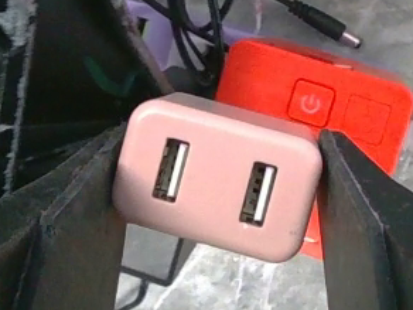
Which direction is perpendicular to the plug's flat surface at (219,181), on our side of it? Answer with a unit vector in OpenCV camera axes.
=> x=-0.12, y=0.11, z=-0.99
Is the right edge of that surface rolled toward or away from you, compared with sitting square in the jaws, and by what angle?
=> 2° toward me
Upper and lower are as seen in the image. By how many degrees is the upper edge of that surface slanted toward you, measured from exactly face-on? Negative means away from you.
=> 9
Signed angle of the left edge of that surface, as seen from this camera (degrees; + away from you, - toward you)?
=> 6
